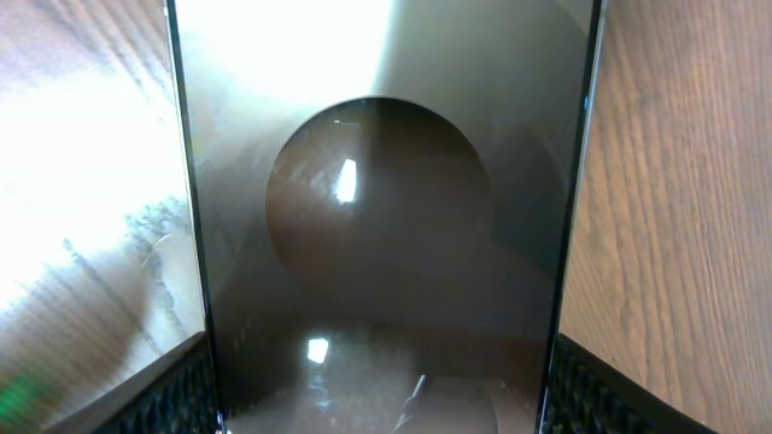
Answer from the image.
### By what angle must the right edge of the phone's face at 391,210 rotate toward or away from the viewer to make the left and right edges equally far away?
0°

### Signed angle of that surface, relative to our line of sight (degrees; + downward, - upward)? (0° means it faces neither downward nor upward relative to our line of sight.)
15

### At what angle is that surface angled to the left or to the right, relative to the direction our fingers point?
1° left

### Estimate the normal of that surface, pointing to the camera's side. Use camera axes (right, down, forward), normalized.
x=-0.02, y=0.27, z=-0.96

